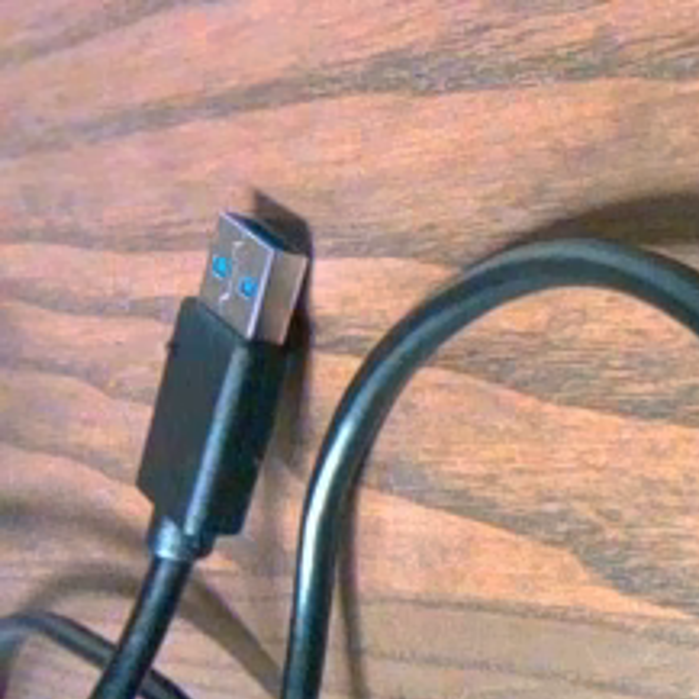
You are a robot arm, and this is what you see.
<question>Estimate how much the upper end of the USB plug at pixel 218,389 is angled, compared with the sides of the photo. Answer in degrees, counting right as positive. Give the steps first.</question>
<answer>Ends: upper 256,221; lower 180,558
Result: 13</answer>
